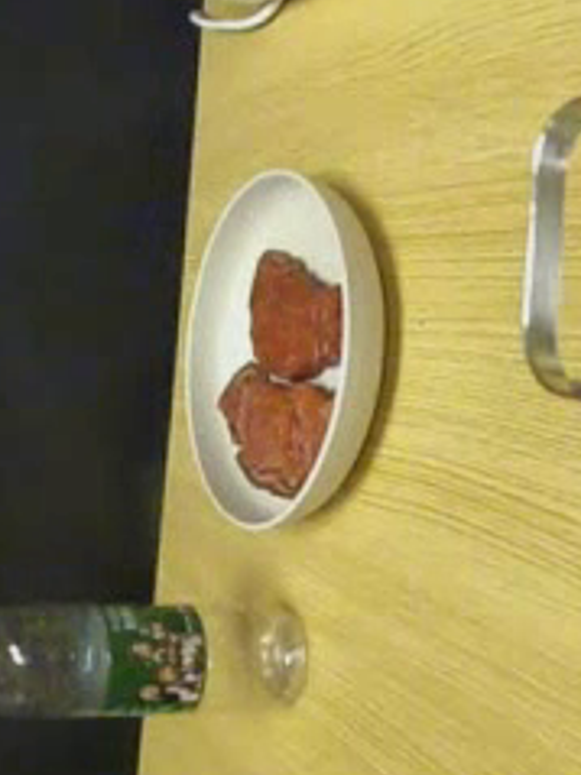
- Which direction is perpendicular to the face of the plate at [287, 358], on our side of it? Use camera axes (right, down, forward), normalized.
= x=-0.88, y=-0.11, z=-0.47
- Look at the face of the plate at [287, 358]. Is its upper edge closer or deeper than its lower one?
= deeper
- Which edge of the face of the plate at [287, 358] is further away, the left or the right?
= the left edge
